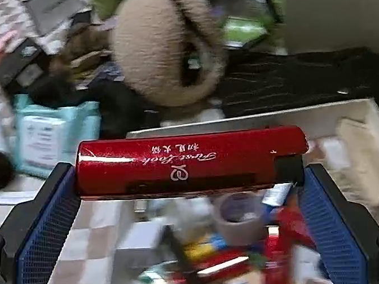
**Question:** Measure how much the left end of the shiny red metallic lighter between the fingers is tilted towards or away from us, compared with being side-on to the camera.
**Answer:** 2 degrees towards

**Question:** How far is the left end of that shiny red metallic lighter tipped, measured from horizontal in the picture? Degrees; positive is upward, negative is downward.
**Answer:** -5

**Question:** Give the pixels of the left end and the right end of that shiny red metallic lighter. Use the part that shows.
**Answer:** (75, 173) and (307, 151)

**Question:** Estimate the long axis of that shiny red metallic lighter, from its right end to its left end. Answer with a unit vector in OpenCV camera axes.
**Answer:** [-1.00, 0.09, -0.02]

